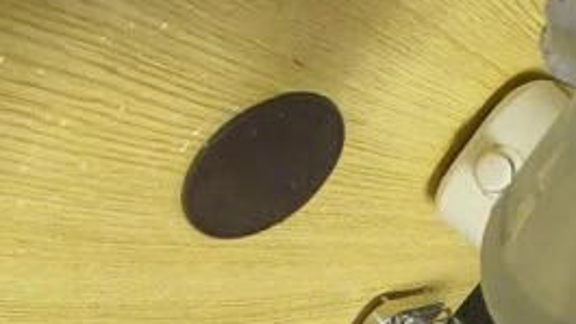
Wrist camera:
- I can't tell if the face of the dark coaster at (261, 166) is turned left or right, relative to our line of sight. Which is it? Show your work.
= Normal (right, down, forward): [0.59, 0.60, -0.54]
Result: right
